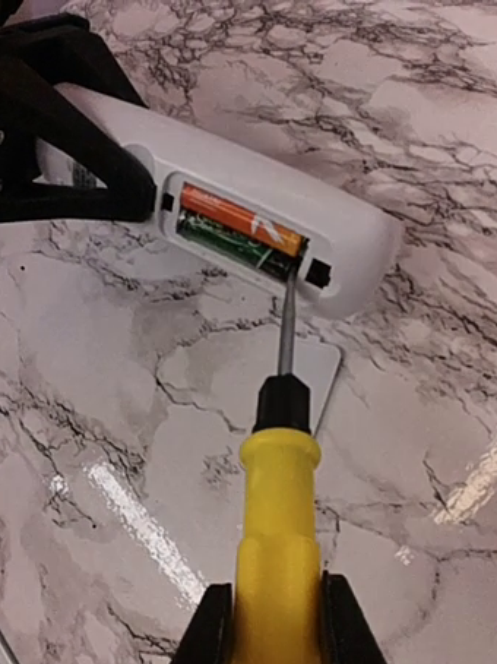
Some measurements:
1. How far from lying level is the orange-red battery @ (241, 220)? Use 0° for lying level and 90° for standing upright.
19°.
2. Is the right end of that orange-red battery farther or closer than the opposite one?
Closer.
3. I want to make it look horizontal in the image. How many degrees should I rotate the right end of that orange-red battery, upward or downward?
Turn it upward by 25°.
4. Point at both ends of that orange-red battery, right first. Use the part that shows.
(301, 248) and (181, 192)
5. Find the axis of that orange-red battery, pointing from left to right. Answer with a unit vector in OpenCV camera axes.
x=0.87, y=0.45, z=-0.18
